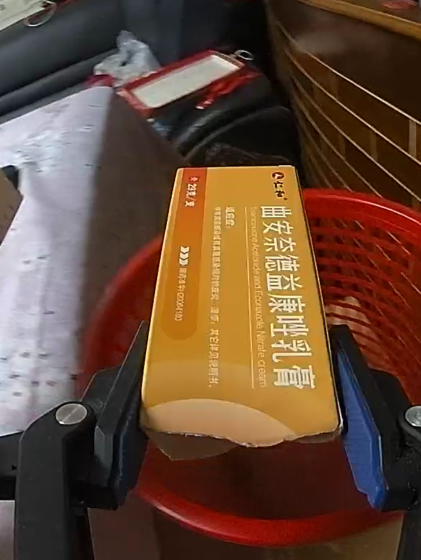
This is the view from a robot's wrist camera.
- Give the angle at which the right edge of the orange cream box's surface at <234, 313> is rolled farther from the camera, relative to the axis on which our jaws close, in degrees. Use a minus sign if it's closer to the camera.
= 2
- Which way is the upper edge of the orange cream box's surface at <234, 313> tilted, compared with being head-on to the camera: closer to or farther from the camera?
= farther from the camera
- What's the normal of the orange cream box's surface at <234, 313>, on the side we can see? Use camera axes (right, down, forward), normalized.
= (-0.02, -0.63, -0.78)
